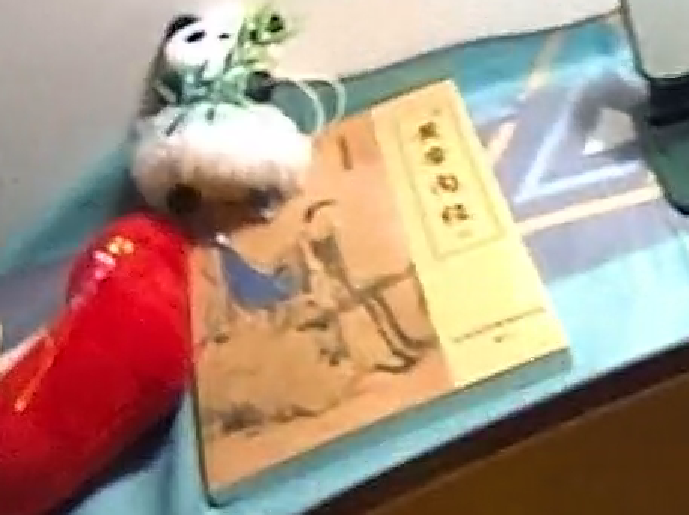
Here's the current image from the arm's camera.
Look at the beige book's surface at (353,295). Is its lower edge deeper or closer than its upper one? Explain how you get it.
Normal (right, down, forward): x=-0.31, y=-0.74, z=-0.59
Result: closer

